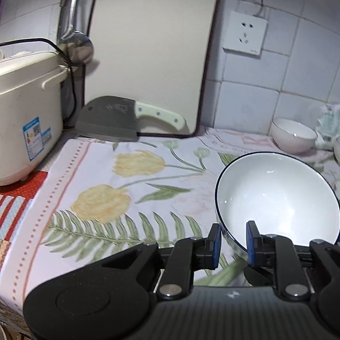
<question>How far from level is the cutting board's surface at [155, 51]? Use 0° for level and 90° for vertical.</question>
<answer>80°</answer>
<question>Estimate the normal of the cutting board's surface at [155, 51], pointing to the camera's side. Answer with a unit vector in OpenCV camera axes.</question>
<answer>x=-0.06, y=0.45, z=-0.89</answer>
